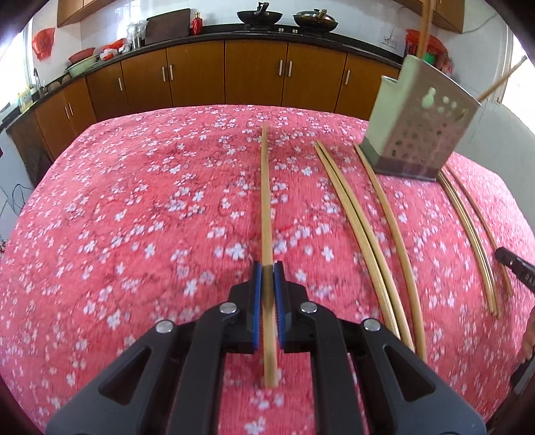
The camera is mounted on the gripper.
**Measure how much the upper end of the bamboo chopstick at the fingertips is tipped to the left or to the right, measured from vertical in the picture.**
left by 2 degrees

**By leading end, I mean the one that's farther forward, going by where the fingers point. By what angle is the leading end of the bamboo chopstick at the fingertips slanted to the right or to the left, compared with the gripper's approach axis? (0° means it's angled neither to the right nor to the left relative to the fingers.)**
left by 1 degree

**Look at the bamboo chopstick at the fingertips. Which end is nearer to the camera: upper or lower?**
lower

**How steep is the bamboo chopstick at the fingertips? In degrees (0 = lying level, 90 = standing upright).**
1 degree

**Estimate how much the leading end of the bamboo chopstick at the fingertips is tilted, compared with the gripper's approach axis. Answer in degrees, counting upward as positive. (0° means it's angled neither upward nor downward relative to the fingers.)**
36

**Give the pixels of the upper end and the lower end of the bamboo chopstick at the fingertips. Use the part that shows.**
(263, 122) and (270, 387)

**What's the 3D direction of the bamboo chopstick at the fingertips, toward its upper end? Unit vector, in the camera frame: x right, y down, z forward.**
[-0.02, -0.77, 0.63]

